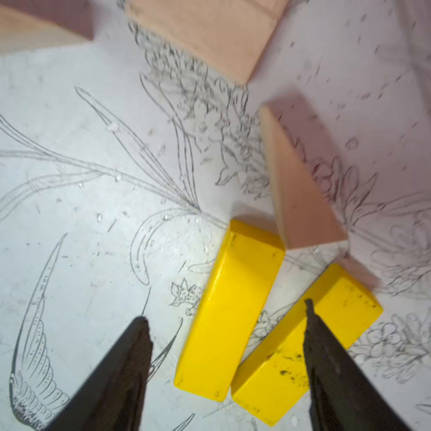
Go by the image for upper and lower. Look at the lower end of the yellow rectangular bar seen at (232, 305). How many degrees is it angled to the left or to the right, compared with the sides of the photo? 22° left
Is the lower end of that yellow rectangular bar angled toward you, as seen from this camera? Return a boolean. False
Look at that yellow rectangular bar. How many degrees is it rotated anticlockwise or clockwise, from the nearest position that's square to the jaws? 21° clockwise
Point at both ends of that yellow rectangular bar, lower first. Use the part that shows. (194, 398) and (264, 228)
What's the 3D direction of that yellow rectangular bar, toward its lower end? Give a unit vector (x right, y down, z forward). [-0.35, 0.87, 0.35]
